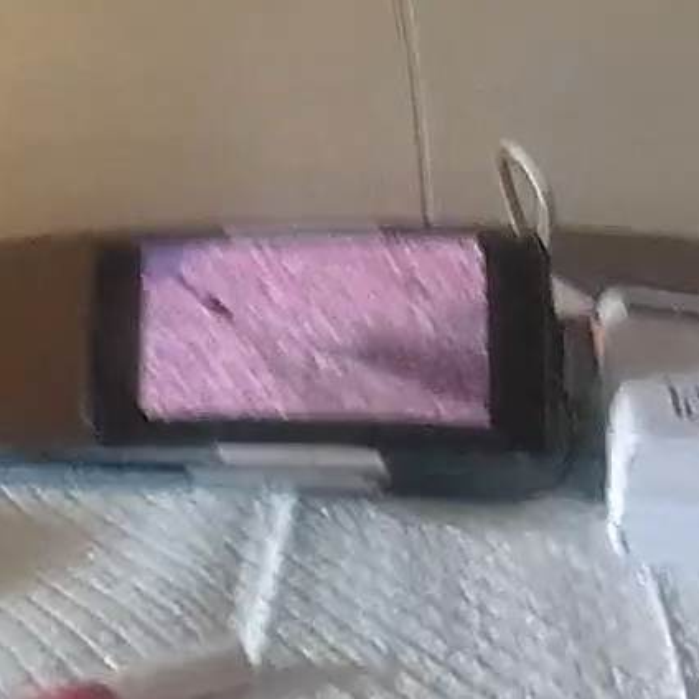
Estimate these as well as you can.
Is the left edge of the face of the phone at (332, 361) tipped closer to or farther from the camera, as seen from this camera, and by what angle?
11 degrees farther from the camera
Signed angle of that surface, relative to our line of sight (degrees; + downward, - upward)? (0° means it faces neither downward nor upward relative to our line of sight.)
-13
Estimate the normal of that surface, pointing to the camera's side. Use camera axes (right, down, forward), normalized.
(-0.17, -0.23, -0.96)
